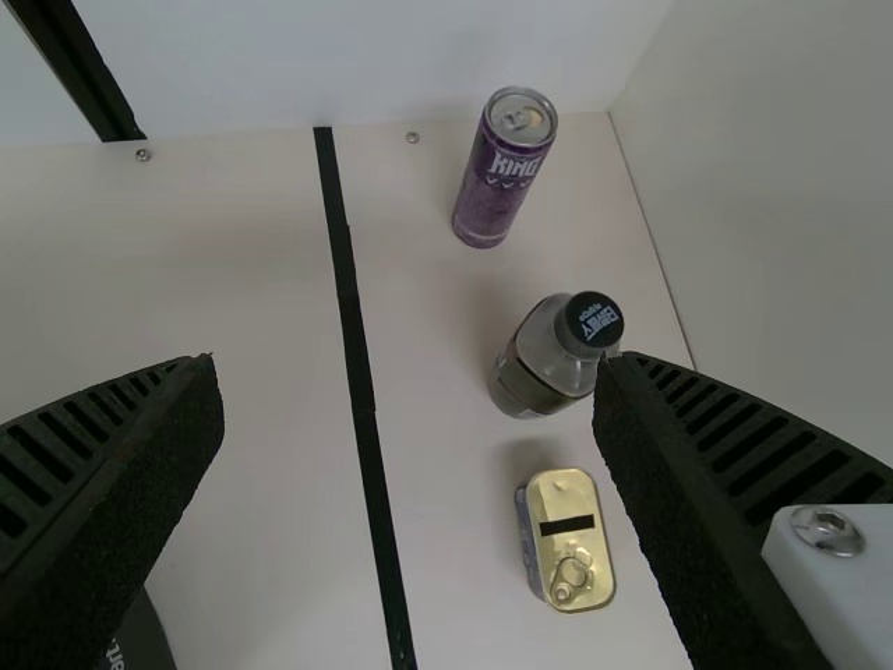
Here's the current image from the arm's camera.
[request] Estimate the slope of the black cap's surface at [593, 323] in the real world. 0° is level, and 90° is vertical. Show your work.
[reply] Normal (right, down, forward): (0.15, -0.33, -0.93)
Up: (0.14, -0.34, -0.93)
Result: 1 degree.
